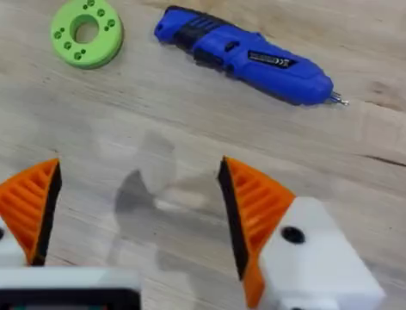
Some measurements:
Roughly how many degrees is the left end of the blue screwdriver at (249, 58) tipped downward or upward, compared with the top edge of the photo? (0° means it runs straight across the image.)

27° up

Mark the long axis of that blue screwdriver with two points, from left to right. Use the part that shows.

(161, 14) and (346, 106)

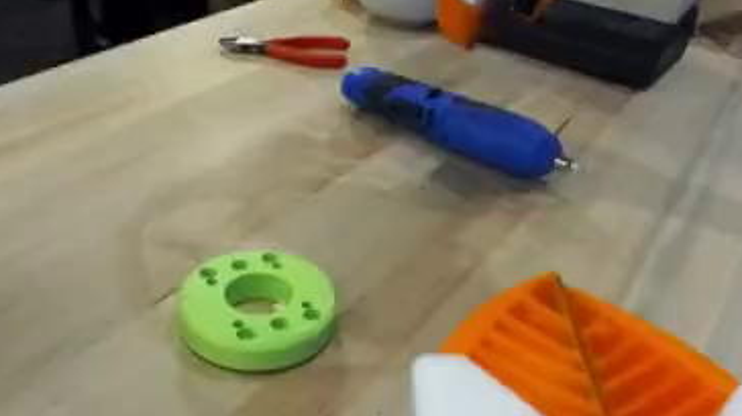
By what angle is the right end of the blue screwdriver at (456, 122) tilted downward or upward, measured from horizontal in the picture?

22° down

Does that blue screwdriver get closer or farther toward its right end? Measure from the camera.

Closer

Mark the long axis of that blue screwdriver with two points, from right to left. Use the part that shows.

(570, 169) and (343, 77)

